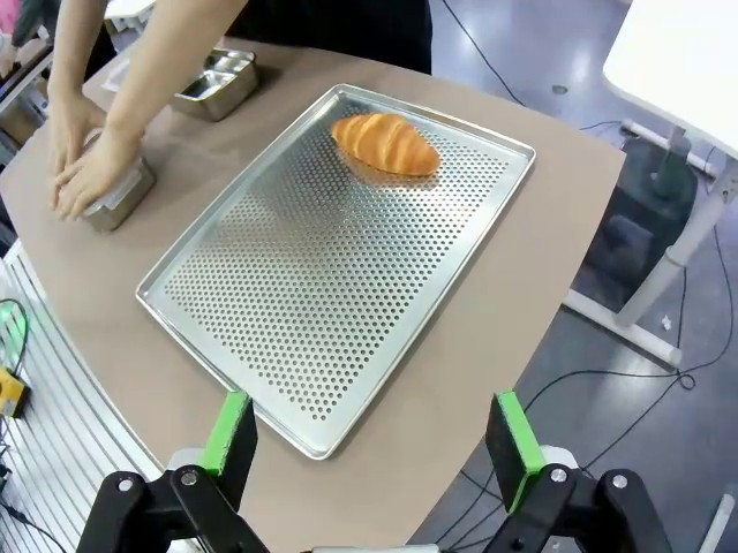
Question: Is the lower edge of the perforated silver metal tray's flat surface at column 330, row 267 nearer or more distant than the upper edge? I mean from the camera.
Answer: Nearer.

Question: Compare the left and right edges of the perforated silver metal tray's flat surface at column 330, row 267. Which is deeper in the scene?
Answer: The left edge.

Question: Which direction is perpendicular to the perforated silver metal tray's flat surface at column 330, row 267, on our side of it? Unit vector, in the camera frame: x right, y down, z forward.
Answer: (-0.17, -0.48, -0.86)

